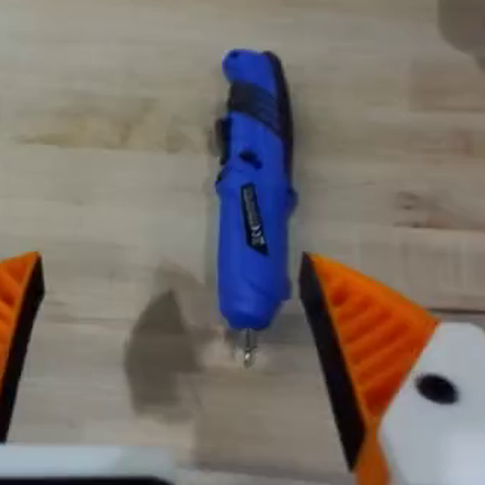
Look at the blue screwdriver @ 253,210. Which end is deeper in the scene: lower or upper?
the upper end
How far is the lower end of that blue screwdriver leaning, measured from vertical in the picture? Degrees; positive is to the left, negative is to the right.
3
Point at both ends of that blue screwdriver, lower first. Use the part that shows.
245,365 and 261,49
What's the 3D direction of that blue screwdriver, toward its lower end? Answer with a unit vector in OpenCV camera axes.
(-0.05, 0.97, -0.24)
